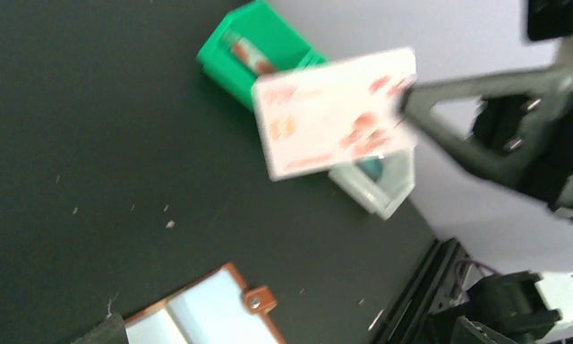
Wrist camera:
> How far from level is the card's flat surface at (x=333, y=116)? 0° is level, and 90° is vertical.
63°
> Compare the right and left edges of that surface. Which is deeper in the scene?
the right edge
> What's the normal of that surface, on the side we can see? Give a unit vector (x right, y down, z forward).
x=0.07, y=0.23, z=-0.97
